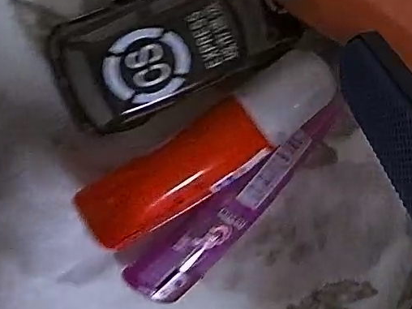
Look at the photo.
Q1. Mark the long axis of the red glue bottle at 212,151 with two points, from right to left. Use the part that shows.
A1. 325,61 and 89,229

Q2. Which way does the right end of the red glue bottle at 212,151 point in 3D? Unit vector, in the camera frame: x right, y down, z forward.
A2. x=0.80, y=-0.59, z=0.02

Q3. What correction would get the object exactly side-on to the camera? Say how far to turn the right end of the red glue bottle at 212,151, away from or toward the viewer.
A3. turn it toward the viewer by 2 degrees

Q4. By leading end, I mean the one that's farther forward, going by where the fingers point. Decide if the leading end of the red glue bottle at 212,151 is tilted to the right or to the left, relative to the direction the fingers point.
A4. right

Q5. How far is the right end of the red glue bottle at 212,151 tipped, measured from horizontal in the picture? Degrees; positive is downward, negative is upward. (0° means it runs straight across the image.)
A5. -35

